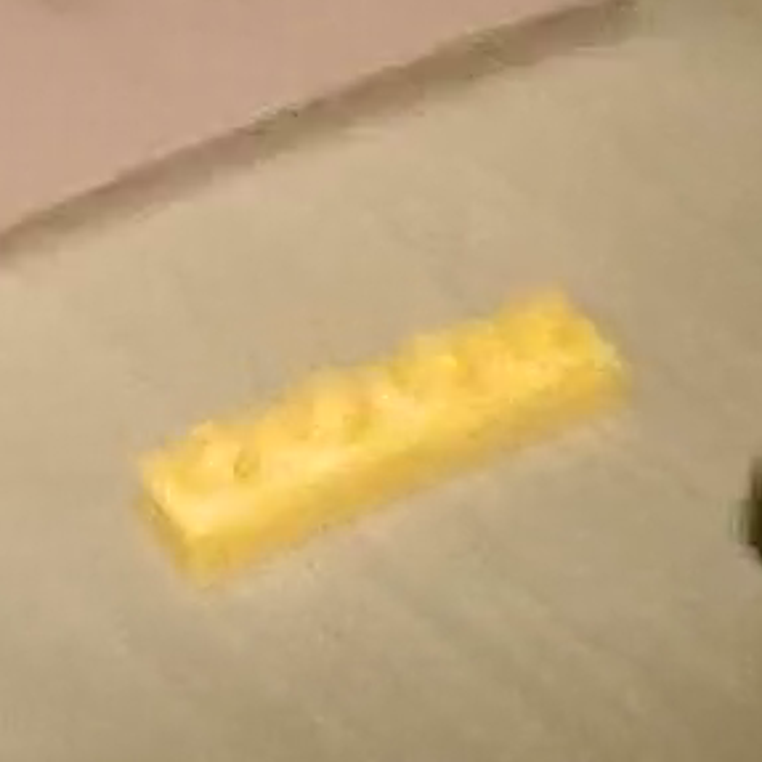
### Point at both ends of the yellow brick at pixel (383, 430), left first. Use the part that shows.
(158, 529) and (610, 336)

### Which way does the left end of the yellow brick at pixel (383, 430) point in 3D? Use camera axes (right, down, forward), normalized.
x=-0.86, y=0.36, z=-0.37

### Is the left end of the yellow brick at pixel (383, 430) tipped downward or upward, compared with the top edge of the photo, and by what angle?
downward by 23 degrees

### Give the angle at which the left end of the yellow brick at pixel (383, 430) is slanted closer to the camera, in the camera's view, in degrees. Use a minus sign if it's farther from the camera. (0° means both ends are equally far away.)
21

